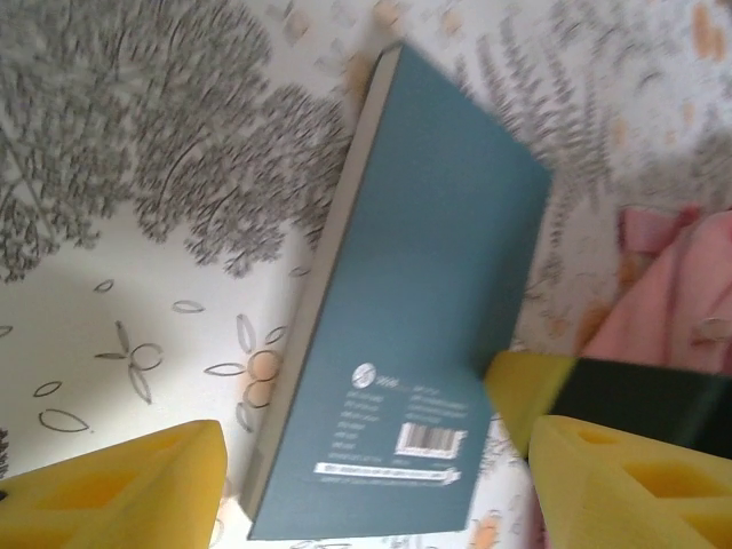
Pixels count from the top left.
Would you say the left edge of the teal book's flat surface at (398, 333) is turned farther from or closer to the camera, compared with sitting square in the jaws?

closer to the camera

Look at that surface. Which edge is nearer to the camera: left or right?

the left edge

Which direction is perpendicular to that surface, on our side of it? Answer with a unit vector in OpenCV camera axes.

x=0.59, y=0.05, z=-0.81

